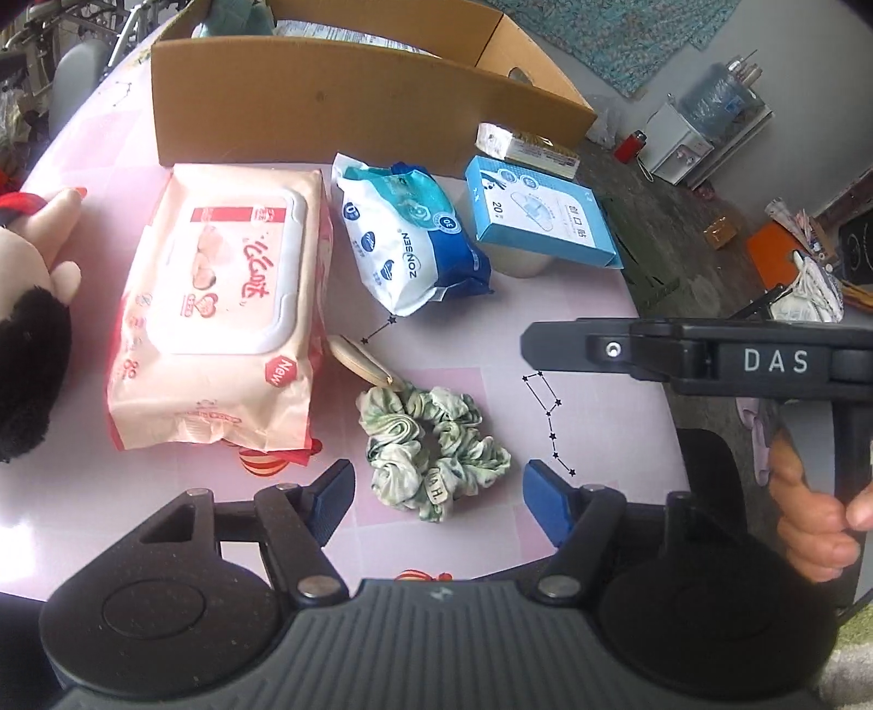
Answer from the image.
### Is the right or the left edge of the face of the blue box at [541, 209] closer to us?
The left edge

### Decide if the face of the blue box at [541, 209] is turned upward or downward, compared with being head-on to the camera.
Upward

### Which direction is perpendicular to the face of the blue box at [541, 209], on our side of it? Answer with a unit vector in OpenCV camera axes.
x=0.33, y=-0.38, z=-0.86

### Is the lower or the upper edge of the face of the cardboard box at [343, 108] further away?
The lower edge

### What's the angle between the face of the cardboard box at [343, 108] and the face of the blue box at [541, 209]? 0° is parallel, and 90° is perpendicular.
86°

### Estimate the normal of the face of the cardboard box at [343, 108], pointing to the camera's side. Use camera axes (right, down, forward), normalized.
x=0.20, y=0.89, z=-0.40

